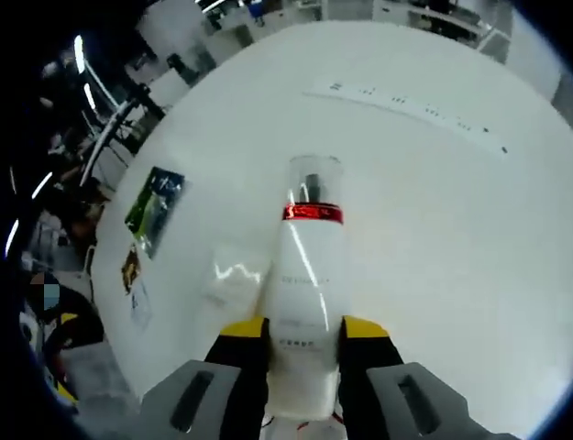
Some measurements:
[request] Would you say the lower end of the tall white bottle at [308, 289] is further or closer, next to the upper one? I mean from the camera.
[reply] Closer.
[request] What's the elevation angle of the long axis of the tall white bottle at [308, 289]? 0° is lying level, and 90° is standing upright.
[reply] 5 degrees.
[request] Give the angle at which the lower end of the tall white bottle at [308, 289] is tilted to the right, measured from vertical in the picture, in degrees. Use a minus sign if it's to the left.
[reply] -3
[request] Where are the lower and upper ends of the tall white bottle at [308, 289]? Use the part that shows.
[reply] [302, 420] and [313, 156]
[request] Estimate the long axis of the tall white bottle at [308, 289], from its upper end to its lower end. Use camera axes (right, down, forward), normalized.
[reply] x=-0.09, y=0.90, z=-0.43
